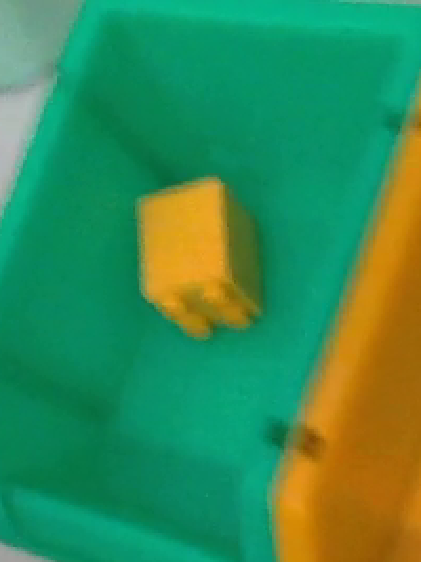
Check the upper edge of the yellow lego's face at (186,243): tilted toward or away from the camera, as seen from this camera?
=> away from the camera
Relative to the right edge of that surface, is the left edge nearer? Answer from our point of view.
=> no
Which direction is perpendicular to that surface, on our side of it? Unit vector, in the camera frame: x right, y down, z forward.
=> [-0.44, -0.40, -0.80]
